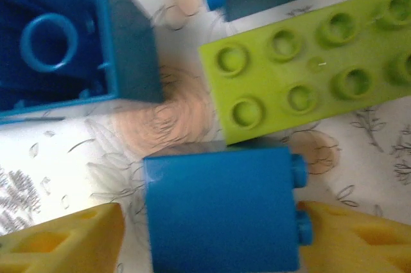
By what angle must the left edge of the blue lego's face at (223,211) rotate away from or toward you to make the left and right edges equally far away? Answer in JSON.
{"turn": "toward", "degrees": 1}
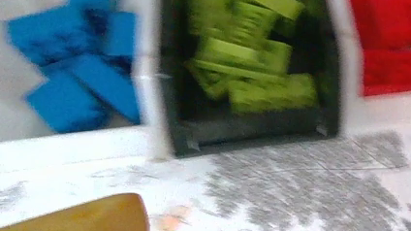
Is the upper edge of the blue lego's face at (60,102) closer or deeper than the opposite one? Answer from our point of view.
Deeper
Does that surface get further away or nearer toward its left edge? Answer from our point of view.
Further away
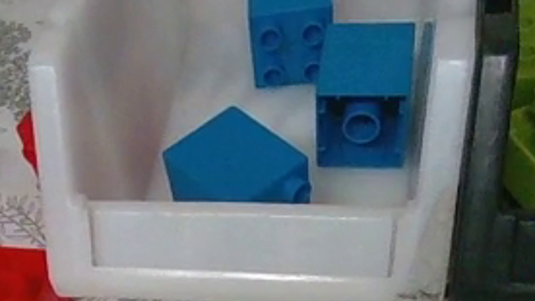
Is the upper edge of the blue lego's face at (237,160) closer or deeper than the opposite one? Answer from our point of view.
Deeper
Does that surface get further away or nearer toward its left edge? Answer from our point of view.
Further away
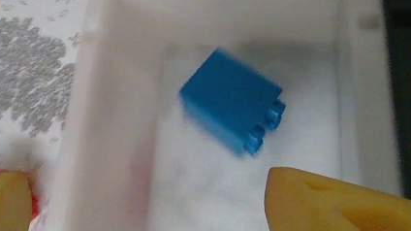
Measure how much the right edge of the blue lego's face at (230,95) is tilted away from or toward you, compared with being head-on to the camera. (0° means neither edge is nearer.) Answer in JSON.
{"direction": "toward", "degrees": 9}
